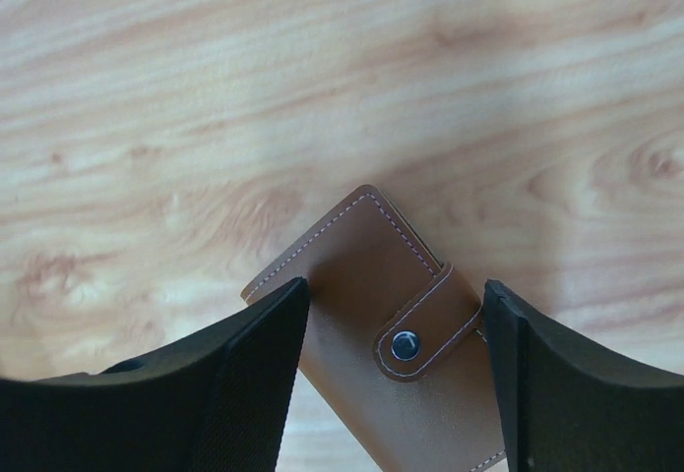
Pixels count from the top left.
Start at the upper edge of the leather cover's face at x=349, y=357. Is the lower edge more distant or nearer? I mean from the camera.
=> more distant
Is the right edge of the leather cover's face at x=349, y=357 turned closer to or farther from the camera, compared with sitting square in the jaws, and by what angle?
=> closer to the camera by 5 degrees
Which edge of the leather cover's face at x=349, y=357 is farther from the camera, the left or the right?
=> the left edge
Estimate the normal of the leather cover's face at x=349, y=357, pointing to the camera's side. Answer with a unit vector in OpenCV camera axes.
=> (-0.25, 0.09, -0.96)
